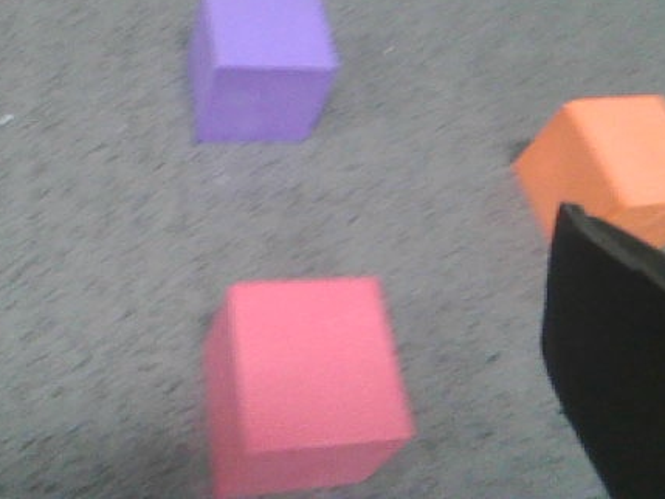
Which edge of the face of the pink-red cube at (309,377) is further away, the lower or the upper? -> Upper.
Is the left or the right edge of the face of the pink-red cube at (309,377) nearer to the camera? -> Left.
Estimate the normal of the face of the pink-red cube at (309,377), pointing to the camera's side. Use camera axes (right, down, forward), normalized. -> [0.26, -0.46, -0.85]
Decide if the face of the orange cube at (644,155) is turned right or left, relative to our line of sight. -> Right.
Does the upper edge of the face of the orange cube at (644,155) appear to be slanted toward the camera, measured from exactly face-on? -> No.
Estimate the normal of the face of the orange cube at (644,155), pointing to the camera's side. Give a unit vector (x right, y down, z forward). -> [0.28, -0.45, -0.85]
